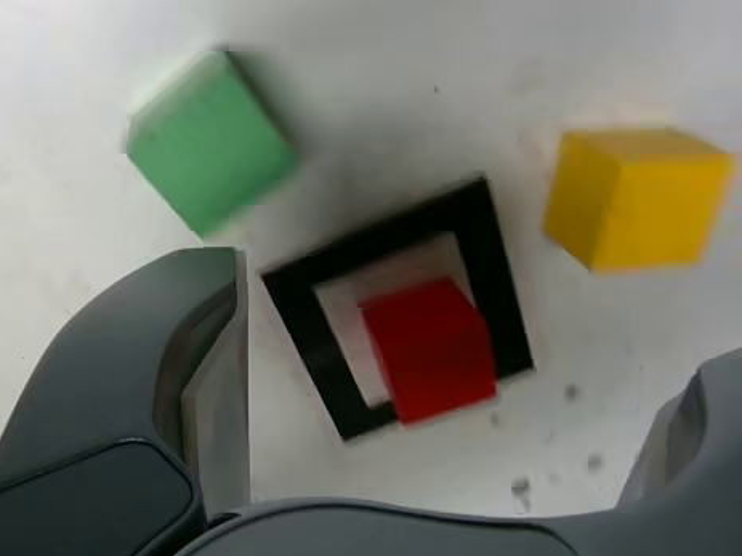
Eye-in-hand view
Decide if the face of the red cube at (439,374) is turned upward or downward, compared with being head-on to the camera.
downward

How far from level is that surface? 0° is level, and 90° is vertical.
5 degrees

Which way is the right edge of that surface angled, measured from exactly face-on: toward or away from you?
away from me

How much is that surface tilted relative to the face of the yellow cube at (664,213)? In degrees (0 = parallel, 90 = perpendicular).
3 degrees

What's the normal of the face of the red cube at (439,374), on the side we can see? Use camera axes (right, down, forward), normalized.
(0.21, 0.38, -0.90)

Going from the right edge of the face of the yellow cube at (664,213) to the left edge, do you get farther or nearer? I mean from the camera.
nearer

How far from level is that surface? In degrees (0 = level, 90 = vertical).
2 degrees

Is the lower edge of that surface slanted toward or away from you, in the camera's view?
away from me

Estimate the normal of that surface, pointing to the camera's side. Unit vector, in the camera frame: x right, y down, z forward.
(0.22, 0.43, -0.87)

